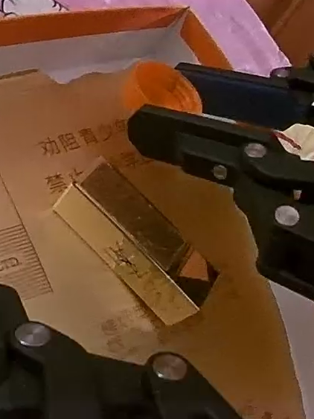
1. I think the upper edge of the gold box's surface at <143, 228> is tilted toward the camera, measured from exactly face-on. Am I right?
nope
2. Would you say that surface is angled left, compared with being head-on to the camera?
nope
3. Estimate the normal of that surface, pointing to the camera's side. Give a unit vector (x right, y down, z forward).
x=0.53, y=-0.42, z=-0.74
